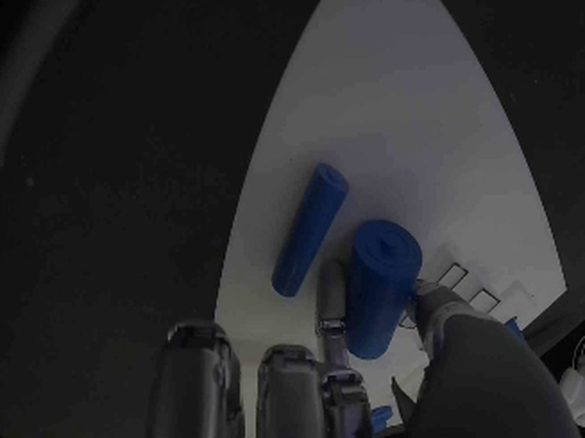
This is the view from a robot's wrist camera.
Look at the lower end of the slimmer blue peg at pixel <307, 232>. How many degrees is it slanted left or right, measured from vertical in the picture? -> 22° left
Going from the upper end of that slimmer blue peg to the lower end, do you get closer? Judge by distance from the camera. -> no
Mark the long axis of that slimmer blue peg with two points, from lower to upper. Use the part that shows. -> <282, 296> and <334, 170>
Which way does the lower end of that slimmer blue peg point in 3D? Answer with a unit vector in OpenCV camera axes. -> (-0.37, 0.81, 0.46)
